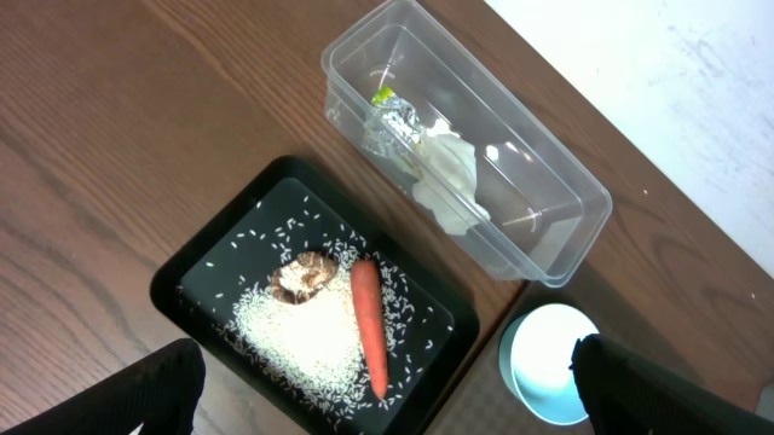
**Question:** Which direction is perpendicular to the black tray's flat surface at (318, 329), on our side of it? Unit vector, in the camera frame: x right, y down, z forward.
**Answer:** x=0.27, y=-0.22, z=-0.94

